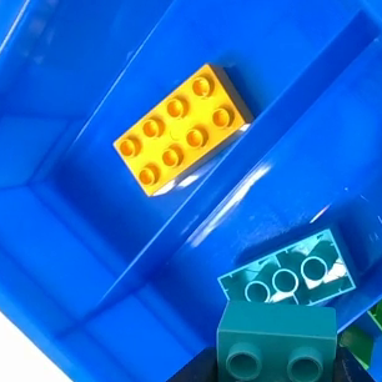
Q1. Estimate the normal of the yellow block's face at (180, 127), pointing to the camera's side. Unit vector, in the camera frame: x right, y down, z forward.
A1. x=-0.37, y=0.15, z=-0.91

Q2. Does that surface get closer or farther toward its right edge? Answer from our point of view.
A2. closer

